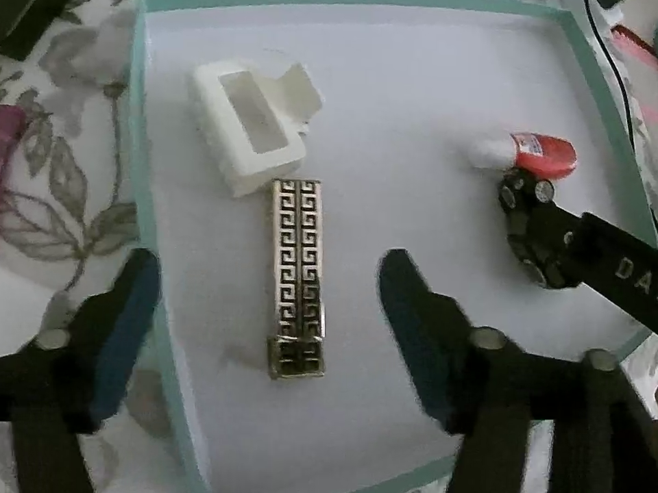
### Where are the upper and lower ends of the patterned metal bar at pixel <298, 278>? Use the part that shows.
<294, 179> and <300, 378>

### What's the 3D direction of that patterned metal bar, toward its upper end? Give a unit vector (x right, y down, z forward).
(-0.06, -0.99, 0.13)

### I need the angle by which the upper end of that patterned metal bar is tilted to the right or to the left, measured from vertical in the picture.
2 deg left

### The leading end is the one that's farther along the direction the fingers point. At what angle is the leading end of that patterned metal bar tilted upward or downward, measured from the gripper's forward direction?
54 deg up

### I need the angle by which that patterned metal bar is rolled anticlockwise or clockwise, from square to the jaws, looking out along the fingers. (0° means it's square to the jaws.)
2 deg anticlockwise

